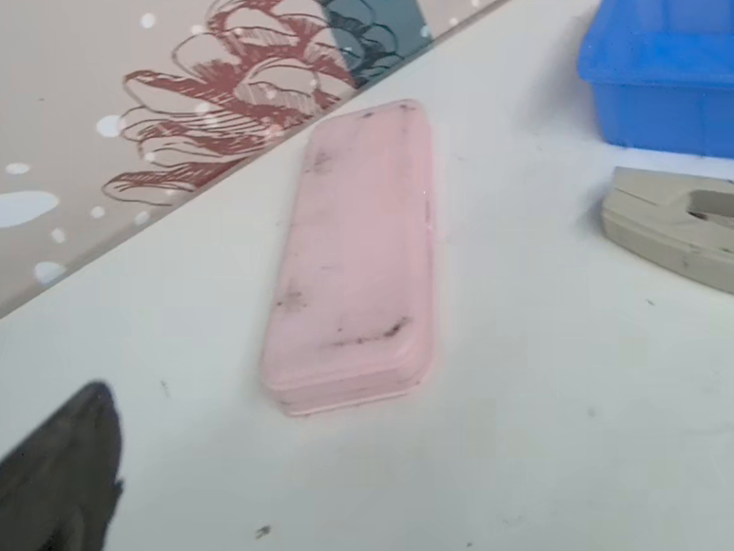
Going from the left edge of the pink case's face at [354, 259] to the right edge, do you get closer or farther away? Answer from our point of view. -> closer
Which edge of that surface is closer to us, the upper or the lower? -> lower
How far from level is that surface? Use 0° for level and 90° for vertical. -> 1°
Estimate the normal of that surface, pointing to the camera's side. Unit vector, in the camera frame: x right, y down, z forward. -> x=-0.32, y=-0.62, z=-0.71
